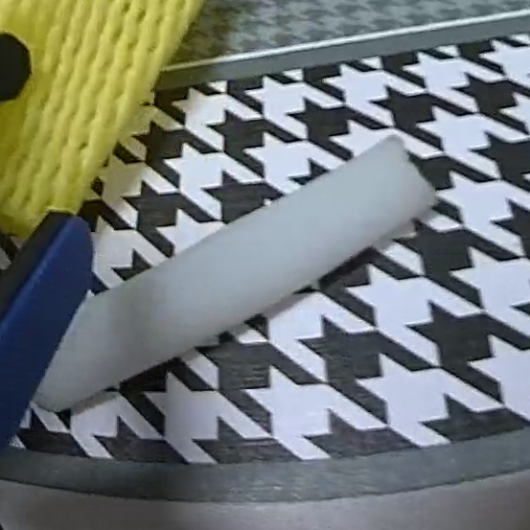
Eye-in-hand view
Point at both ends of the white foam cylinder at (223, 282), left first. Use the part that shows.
(26, 387) and (415, 162)
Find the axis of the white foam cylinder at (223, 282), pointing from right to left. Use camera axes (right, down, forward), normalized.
(-0.85, 0.53, -0.03)
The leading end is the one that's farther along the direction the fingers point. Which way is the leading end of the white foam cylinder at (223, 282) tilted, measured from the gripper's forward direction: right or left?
Right.
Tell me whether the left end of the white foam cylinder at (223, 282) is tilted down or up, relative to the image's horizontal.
Down.
